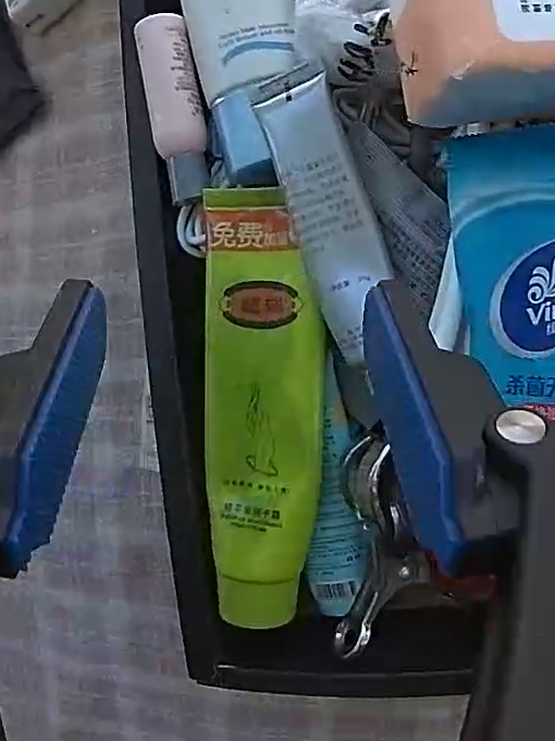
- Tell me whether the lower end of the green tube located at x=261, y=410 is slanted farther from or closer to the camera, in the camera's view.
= Farther
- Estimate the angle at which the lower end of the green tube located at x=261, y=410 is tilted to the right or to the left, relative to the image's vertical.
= Right by 1 deg
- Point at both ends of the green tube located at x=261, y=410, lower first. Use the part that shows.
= x=265, y=629 and x=254, y=187
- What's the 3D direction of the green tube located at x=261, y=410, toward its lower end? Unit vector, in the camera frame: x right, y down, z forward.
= x=0.03, y=0.99, z=0.10
